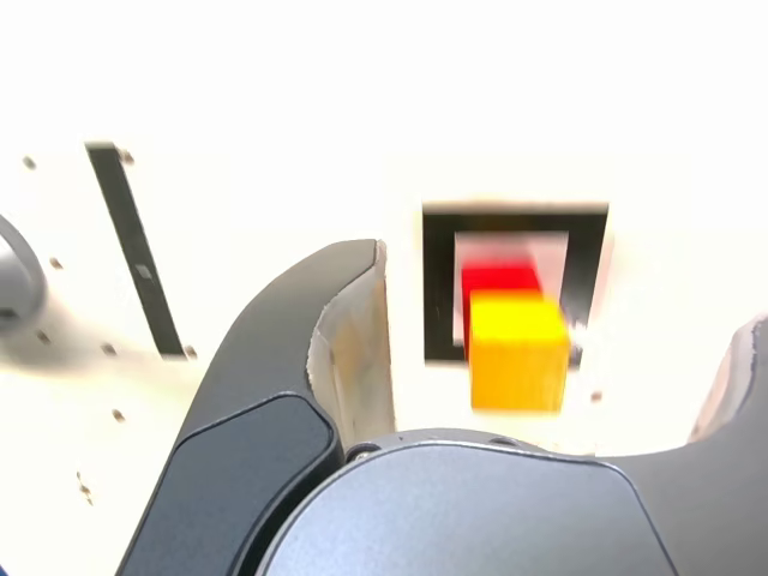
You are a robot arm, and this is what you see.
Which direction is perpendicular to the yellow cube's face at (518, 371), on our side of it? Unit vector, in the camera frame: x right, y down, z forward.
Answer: x=-0.13, y=0.44, z=-0.89
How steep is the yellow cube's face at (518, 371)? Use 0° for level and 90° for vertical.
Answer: 2°
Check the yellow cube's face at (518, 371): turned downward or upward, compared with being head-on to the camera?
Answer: downward
